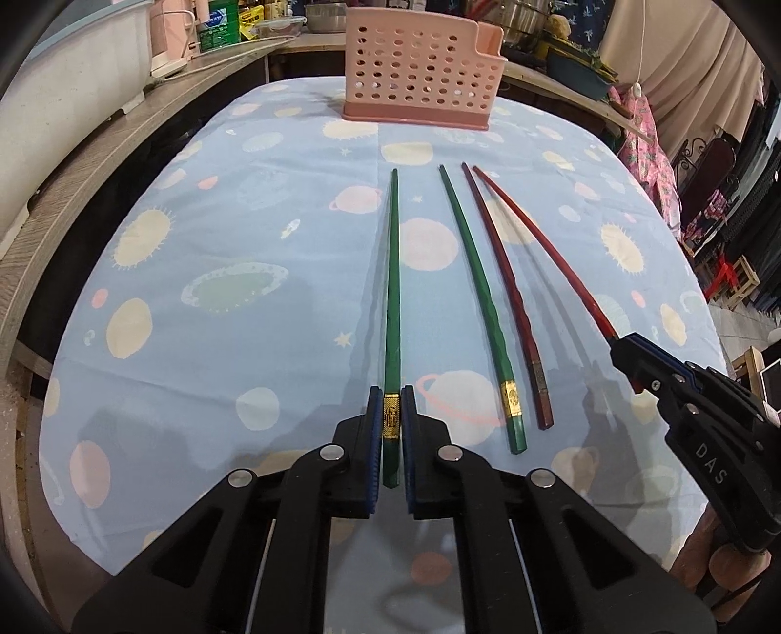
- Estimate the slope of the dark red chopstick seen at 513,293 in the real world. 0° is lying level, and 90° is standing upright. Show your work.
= Ends: upper 462,163; lower 547,428
Axis, lower to upper (right, down, forward): x=-0.07, y=-0.87, z=0.48
Up: x=0.09, y=-0.48, z=-0.87
Result: 0°
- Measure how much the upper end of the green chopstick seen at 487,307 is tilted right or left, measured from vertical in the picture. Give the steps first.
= Ends: upper 440,165; lower 519,453
Result: 15° left
